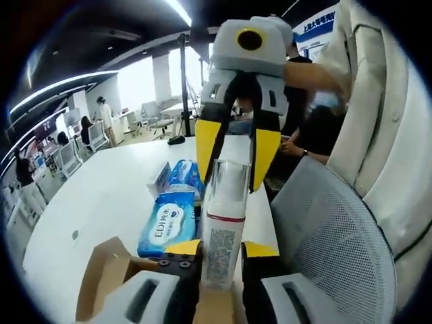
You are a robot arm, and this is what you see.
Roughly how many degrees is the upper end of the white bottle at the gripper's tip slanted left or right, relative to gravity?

right by 13°

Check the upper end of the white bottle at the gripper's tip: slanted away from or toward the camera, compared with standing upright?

away

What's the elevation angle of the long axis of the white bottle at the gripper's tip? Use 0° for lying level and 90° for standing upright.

53°

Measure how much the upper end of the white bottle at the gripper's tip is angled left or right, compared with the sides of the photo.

right by 7°

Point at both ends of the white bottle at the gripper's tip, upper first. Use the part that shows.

x=231, y=161 and x=216, y=288

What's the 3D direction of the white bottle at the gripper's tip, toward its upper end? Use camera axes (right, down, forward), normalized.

(0.11, -0.99, 0.09)

